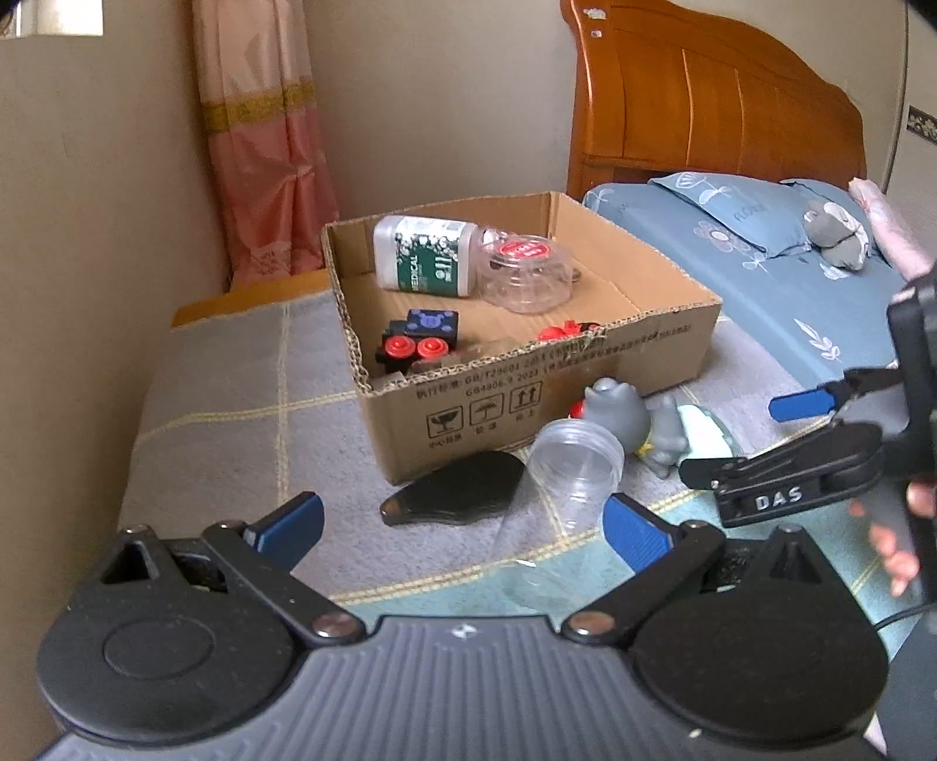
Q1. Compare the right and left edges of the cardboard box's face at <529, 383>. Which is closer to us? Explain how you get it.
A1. Normal (right, down, forward): [0.38, 0.62, -0.69]
Result: The left edge

